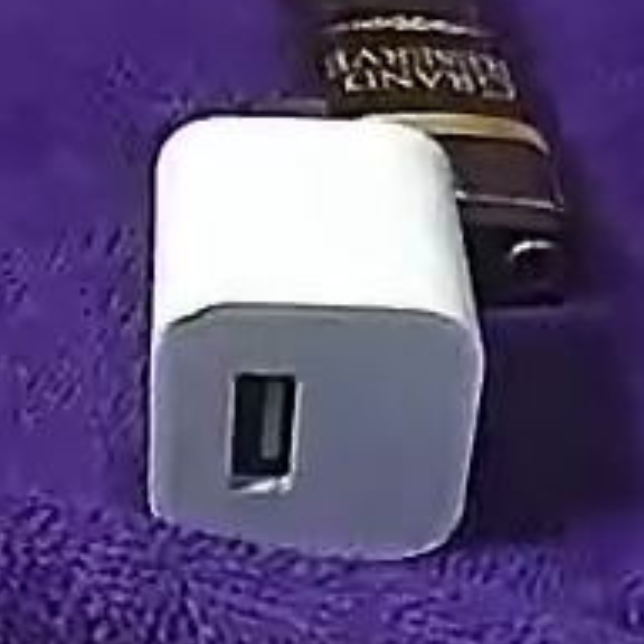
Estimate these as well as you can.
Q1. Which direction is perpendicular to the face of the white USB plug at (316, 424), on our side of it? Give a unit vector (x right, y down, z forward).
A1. [0.04, 0.57, -0.82]

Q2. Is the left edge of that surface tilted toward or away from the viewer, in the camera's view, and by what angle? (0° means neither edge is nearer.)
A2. 3 degrees toward the viewer

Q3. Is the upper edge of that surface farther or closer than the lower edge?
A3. closer

